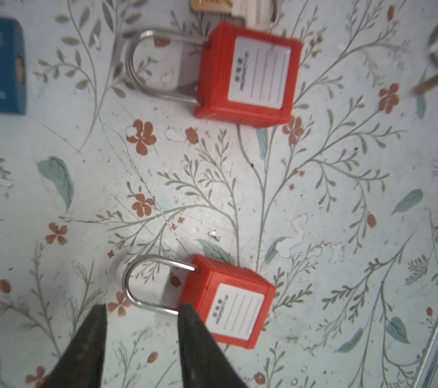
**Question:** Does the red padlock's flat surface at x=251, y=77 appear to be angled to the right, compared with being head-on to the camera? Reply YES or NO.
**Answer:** YES

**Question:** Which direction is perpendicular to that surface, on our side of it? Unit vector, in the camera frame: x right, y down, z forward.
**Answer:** x=0.49, y=0.16, z=-0.86

